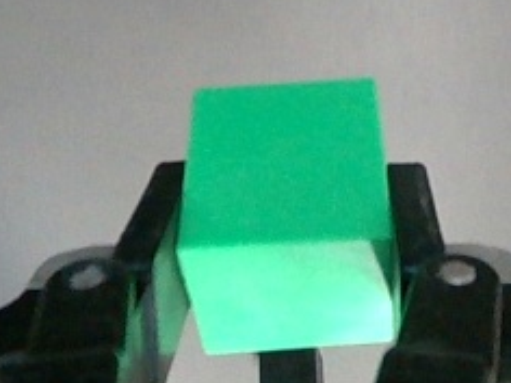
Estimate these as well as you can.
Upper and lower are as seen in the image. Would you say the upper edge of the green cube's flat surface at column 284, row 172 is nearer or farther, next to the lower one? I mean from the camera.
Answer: Farther
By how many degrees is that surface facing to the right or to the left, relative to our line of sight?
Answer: 4° left
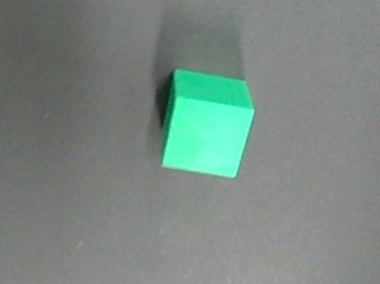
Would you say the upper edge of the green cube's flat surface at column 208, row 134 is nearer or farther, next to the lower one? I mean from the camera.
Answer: Nearer
